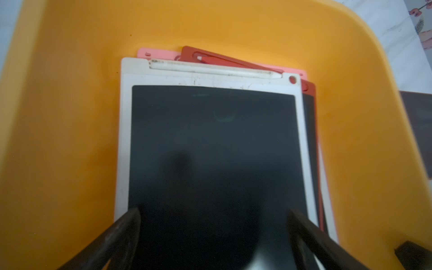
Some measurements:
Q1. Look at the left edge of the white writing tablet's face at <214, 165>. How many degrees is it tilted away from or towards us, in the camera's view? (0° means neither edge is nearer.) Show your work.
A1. Normal (right, down, forward): (0.27, -0.15, -0.95)
Result: 15° towards

